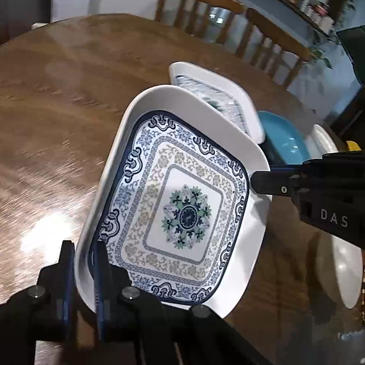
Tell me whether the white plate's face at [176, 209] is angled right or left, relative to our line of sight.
right
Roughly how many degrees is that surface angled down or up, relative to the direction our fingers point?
up by 17°
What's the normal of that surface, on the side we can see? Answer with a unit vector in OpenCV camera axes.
x=0.59, y=-0.06, z=-0.81
